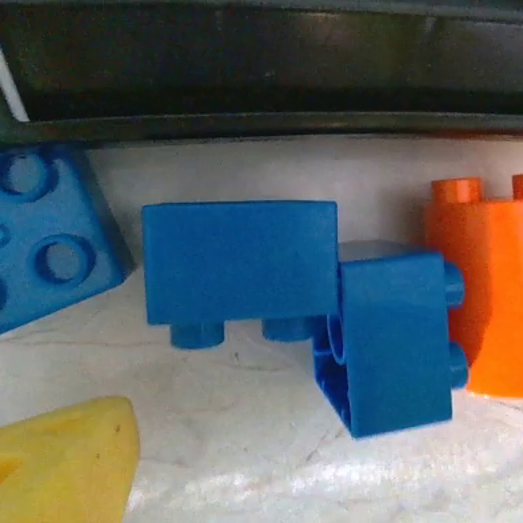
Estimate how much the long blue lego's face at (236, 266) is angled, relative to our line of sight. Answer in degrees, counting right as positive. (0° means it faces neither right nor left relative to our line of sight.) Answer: 4
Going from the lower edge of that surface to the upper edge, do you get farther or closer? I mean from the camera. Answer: Closer
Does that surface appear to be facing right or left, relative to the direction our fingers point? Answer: Right
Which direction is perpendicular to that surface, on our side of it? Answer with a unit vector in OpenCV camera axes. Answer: [0.11, 0.15, -0.98]
